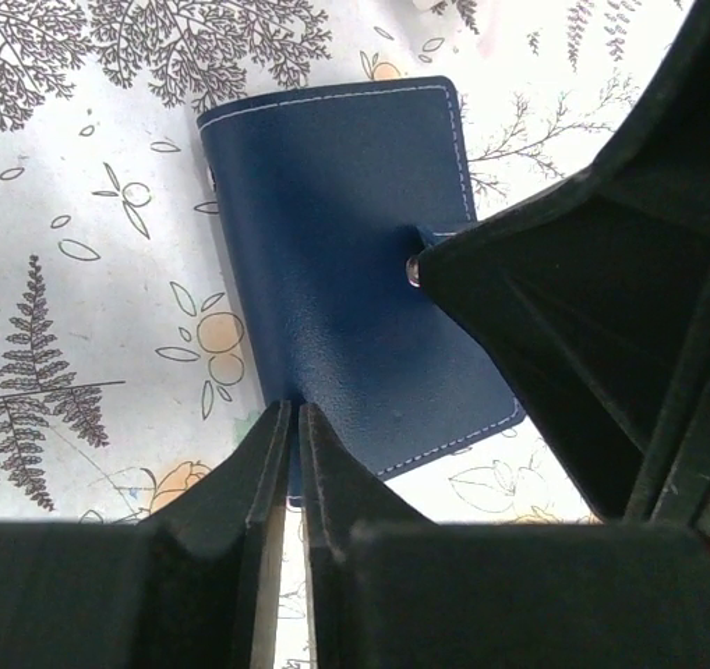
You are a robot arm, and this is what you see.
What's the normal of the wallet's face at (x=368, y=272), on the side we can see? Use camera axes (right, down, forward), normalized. [0.51, 0.04, -0.86]
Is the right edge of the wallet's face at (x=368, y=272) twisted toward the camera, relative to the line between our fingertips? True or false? false
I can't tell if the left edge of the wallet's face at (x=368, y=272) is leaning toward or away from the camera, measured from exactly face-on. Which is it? toward
